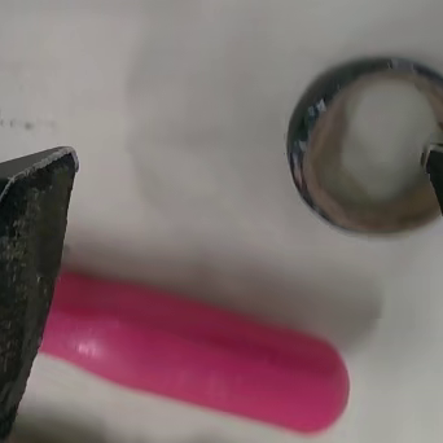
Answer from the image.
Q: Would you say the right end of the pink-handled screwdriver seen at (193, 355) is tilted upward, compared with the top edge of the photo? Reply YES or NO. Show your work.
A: Ends: right (347, 400); left (47, 311)
Result: NO
